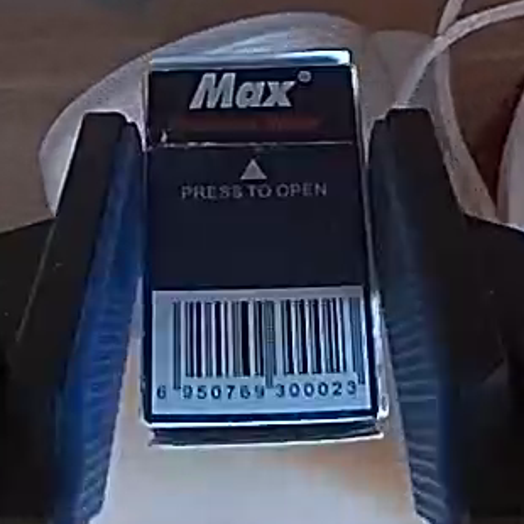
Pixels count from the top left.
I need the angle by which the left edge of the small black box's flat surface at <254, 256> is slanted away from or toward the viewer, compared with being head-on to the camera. 0 deg
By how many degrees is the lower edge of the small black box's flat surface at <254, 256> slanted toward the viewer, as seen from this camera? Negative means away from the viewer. 18
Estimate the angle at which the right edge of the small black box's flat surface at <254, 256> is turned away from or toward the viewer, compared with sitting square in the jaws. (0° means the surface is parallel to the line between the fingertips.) toward the viewer by 1 deg
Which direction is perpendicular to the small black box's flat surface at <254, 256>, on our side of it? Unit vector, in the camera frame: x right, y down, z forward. (0.01, -0.30, -0.95)
